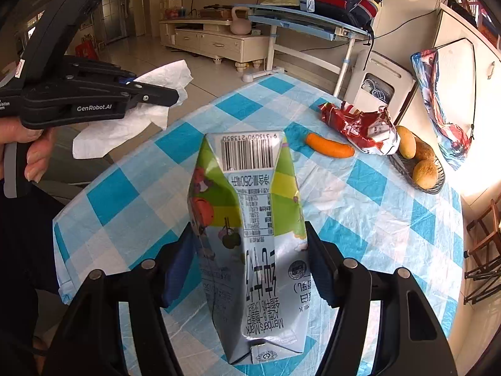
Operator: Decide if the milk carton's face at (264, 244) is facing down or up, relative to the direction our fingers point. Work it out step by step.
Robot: Normal (right, down, forward): (0.23, -0.26, -0.94)
Fingers: (-0.01, -0.31, 0.95)
Result: up
